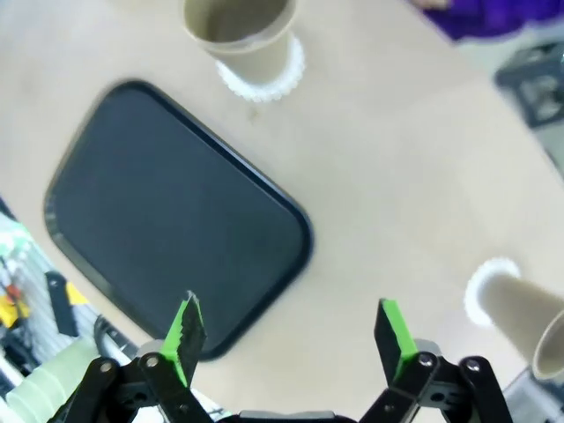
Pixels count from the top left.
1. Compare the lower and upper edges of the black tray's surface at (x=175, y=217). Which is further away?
The lower edge
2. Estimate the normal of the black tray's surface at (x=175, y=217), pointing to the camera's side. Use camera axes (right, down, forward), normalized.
[-0.06, 0.14, -0.99]
